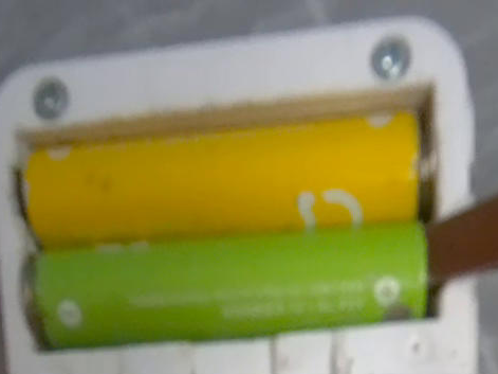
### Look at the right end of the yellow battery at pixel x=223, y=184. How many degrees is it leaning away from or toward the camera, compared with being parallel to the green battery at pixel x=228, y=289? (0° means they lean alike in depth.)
1° away.

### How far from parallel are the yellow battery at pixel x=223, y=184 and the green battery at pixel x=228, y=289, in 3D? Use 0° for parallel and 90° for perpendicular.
1°.

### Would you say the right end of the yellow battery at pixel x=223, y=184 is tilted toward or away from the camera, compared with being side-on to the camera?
Toward.

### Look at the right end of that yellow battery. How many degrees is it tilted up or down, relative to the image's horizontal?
6° up.

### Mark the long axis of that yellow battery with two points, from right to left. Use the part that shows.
x=420, y=165 and x=24, y=204

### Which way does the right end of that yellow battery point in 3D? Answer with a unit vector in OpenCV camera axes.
x=0.99, y=-0.09, z=-0.10

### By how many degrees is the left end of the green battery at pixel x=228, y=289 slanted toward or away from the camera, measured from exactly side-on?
9° away.

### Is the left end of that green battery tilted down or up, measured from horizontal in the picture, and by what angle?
5° down.

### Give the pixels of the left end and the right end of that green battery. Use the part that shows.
x=27, y=307 and x=425, y=272

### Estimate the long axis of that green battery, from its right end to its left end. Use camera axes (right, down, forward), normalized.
x=-0.99, y=0.09, z=0.11

